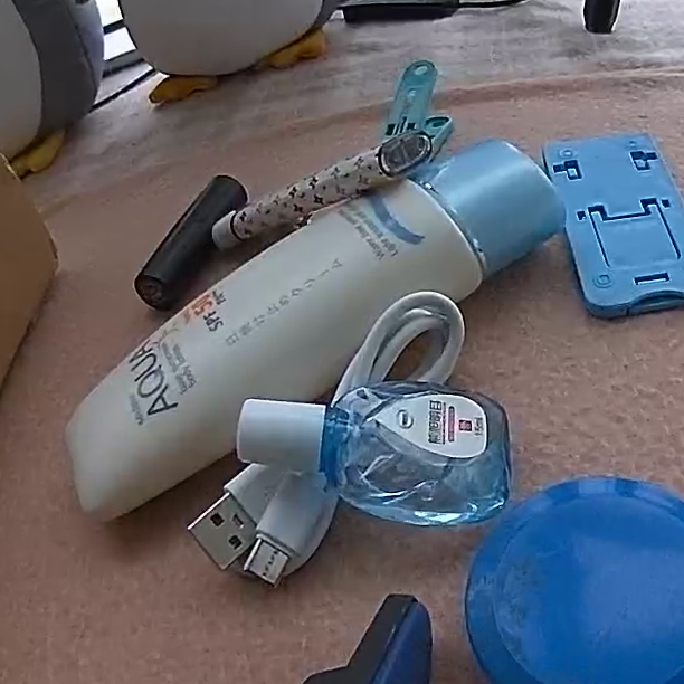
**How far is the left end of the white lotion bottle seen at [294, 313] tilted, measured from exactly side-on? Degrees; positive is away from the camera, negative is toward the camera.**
-3

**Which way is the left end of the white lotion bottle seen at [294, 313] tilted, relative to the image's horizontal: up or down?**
down

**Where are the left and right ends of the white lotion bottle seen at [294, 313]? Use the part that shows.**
[67, 486] and [540, 164]

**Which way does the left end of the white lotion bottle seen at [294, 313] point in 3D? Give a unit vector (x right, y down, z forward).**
x=-0.83, y=0.55, z=-0.08

